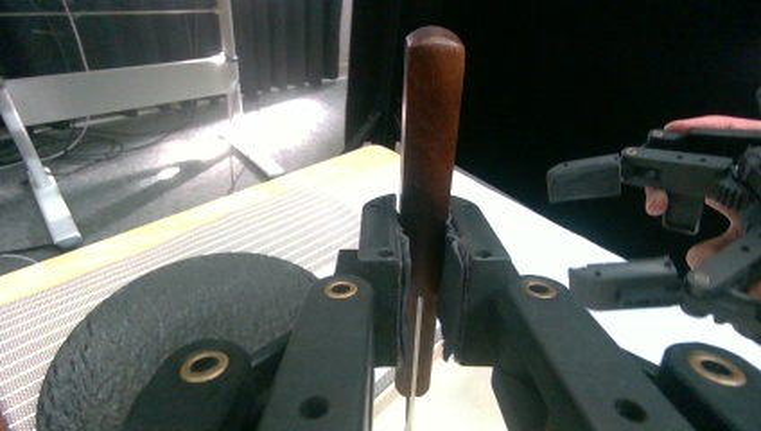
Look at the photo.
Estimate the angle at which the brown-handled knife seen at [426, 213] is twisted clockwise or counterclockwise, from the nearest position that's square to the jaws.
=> 0 degrees.
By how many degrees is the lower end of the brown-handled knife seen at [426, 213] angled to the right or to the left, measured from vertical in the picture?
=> 2 degrees to the left.
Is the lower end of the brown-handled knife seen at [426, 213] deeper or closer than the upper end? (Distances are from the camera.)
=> Deeper.
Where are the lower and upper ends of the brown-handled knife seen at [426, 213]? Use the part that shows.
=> [418, 397] and [434, 27]
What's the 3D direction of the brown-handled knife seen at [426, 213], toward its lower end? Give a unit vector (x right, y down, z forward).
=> x=0.00, y=0.93, z=0.37
